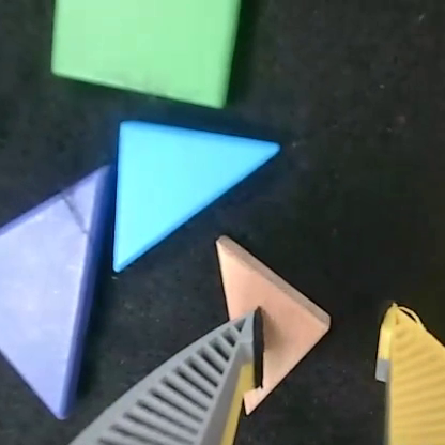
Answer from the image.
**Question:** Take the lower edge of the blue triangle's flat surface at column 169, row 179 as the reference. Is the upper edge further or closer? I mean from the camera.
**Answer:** Closer

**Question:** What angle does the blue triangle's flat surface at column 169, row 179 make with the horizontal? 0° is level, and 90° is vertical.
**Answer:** 1 degree

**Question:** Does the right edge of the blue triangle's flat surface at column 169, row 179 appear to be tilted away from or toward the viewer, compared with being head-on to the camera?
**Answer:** Toward the viewer

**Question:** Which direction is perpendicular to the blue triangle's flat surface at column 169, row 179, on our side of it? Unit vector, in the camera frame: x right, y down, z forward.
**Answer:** (-0.08, 0.25, -0.97)

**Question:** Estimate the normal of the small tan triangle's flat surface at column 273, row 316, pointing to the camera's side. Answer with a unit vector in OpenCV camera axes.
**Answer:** (-0.17, 0.32, -0.93)

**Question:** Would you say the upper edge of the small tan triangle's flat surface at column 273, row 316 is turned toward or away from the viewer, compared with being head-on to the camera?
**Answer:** Toward the viewer

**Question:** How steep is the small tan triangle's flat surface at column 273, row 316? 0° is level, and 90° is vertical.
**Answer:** 8 degrees

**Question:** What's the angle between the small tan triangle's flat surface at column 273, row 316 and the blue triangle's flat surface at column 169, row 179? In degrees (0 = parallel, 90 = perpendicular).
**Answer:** 7 degrees

